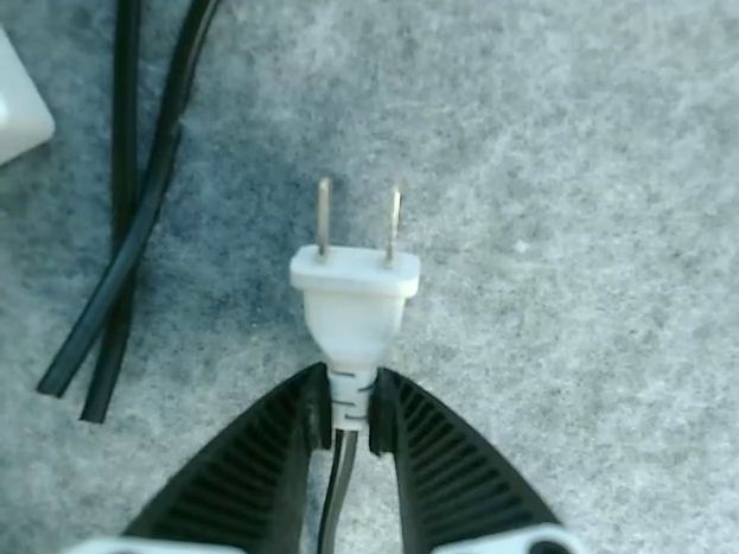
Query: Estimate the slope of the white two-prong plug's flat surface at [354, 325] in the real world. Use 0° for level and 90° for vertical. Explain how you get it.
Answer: Normal (right, down, forward): (-0.06, 0.43, -0.90)
Up: (0.04, 0.06, -1.00)
Result: 22 deg
